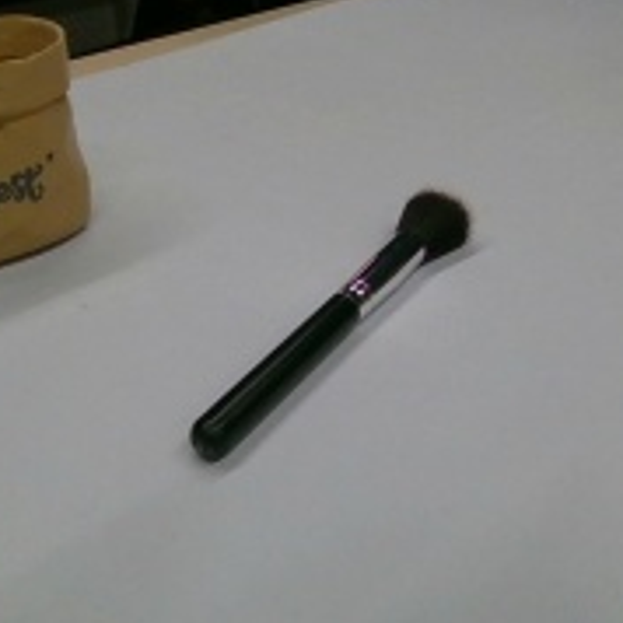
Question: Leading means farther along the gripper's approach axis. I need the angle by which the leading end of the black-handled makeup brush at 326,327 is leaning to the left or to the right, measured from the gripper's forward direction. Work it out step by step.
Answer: Ends: right 460,201; left 195,451
Axis, left to right (right, down, forward): [0.54, -0.49, 0.68]
Fingers: [-0.09, -0.33, 0.94]
Result: 39 degrees right

